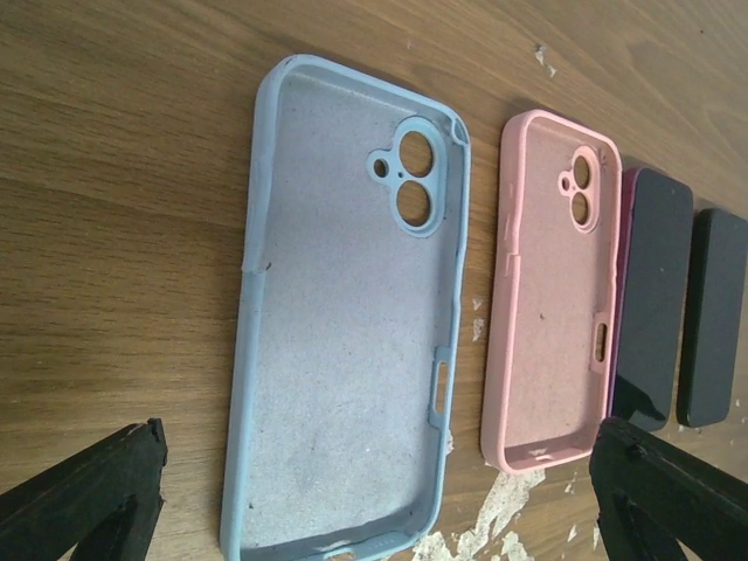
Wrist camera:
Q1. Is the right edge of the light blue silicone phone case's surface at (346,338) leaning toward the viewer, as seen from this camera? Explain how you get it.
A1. Normal (right, down, forward): x=0.56, y=0.03, z=-0.83
Result: no

